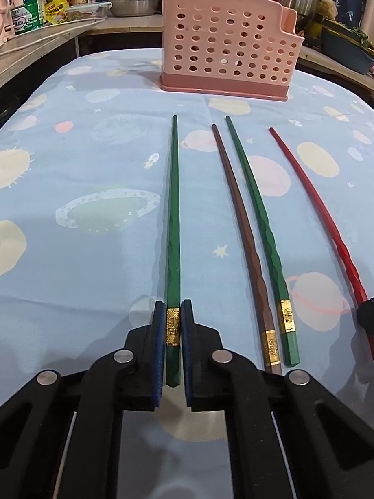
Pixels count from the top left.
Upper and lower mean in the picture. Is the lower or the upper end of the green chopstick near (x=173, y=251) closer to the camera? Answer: The lower end.
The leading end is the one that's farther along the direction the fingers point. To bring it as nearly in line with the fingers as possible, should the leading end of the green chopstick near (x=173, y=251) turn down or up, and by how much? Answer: Turn it 41 deg down.
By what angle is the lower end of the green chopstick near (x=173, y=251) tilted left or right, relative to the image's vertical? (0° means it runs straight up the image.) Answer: 1 deg left.
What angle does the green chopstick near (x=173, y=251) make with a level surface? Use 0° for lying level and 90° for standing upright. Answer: 2 deg.
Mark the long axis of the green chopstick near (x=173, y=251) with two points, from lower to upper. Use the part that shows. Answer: (x=172, y=386) and (x=174, y=114)
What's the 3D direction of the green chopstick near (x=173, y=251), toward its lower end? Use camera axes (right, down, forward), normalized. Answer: (0.02, 0.85, -0.53)
